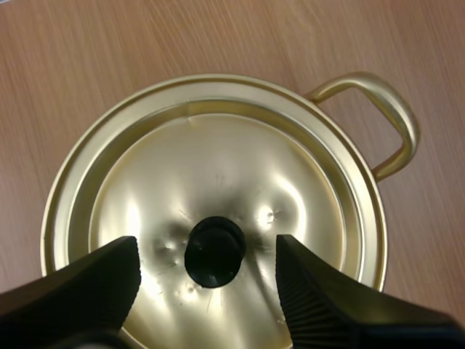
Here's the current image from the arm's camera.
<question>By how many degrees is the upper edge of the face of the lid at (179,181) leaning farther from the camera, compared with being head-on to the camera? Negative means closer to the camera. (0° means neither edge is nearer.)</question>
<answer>3</answer>
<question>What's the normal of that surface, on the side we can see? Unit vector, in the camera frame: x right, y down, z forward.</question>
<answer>[-0.03, -0.07, -1.00]</answer>
